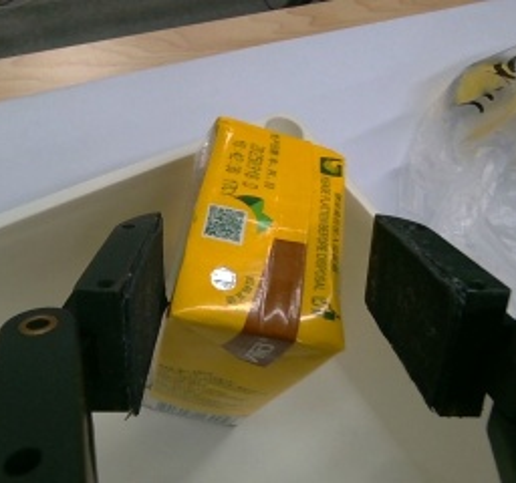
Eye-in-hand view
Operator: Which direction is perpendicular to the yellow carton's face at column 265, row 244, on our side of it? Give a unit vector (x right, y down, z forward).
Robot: x=0.22, y=-0.48, z=-0.85
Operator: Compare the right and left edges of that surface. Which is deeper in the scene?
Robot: Right
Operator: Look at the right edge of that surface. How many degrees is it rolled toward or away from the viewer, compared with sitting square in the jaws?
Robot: Away by 9°
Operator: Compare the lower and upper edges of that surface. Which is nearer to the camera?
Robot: Lower
